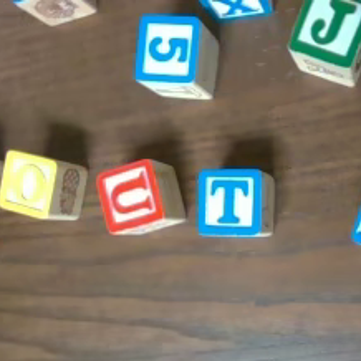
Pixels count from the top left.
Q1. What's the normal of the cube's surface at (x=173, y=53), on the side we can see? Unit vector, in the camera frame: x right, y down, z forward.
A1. x=-0.36, y=-0.11, z=-0.93

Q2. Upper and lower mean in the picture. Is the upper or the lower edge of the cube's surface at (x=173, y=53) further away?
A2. upper

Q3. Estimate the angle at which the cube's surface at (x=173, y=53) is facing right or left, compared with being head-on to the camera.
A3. left by 22°

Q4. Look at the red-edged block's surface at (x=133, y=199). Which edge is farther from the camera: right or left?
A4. left

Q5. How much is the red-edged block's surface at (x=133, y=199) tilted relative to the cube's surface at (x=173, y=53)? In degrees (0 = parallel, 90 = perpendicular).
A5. 1°

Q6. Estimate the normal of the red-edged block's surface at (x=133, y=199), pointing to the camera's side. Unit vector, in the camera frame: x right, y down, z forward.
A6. x=-0.37, y=-0.10, z=-0.92

